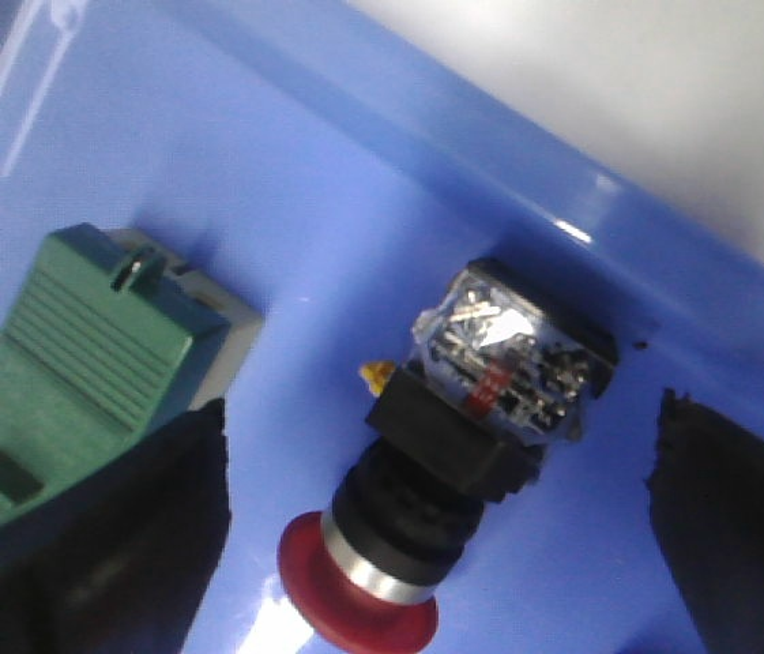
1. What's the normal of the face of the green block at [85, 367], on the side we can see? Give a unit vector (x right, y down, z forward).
(-0.34, 0.12, -0.93)
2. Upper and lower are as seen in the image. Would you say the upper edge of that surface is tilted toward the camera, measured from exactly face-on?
Yes.
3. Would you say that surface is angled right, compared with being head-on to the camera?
No.
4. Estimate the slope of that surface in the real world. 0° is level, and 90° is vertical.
3 degrees.
